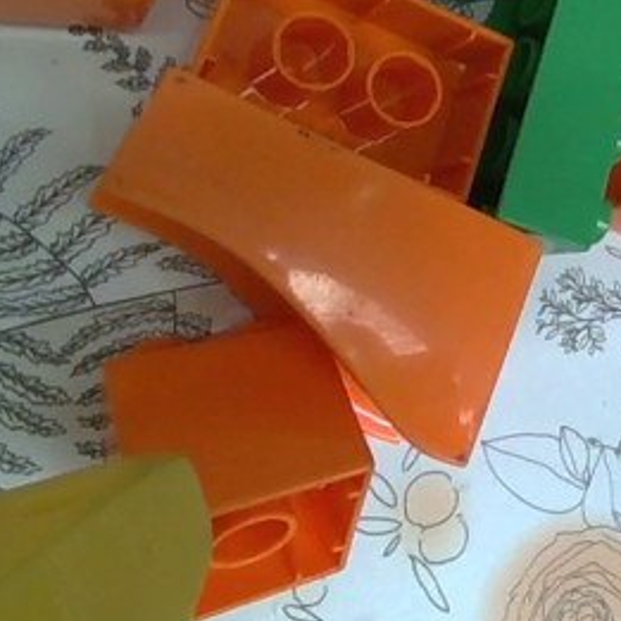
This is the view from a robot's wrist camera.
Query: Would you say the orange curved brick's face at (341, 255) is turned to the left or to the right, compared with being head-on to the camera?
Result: Right.
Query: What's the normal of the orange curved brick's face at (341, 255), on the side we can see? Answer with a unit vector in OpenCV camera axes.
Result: [0.26, 0.02, -0.96]
